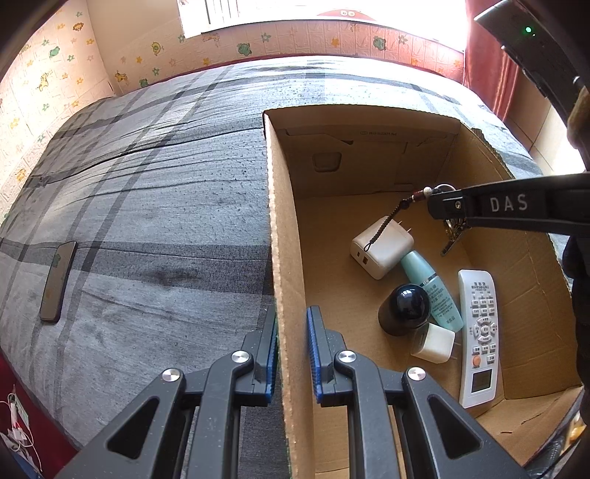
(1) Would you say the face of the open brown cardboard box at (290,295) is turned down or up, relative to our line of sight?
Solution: up
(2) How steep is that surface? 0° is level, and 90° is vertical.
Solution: 75°
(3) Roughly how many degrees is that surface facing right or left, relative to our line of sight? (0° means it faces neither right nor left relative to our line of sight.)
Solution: right by 74°
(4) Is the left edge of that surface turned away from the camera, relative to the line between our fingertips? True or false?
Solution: false
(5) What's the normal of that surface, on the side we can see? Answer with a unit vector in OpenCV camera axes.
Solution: [0.95, -0.24, -0.19]
